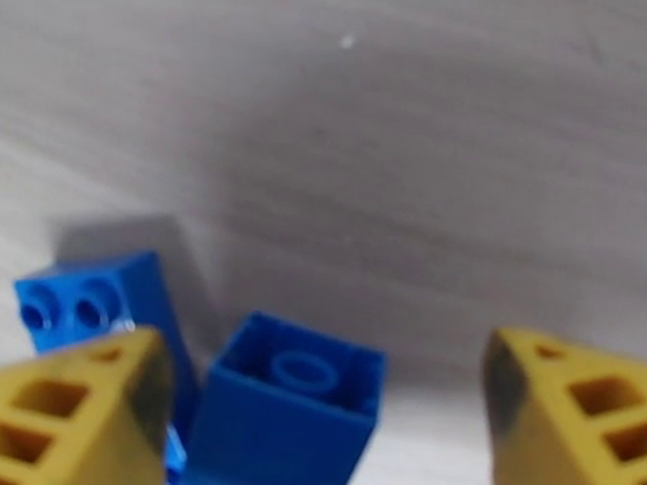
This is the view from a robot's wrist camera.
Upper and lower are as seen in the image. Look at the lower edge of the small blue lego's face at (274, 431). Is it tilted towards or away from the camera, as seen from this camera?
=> Away.
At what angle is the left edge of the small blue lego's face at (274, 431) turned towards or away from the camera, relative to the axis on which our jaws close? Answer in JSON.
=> {"direction": "away", "degrees": 7}
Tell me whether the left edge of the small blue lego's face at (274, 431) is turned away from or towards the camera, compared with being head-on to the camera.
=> Away.
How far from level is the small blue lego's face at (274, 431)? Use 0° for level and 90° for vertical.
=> 4 degrees.
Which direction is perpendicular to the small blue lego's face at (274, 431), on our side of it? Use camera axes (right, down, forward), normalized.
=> (-0.13, 0.19, -0.97)
